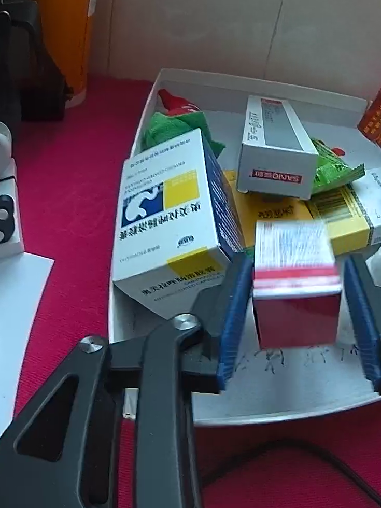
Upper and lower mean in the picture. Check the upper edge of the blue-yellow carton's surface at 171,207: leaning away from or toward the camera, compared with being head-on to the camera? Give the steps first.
Normal (right, down, forward): x=-0.40, y=-0.48, z=-0.78
Result: away
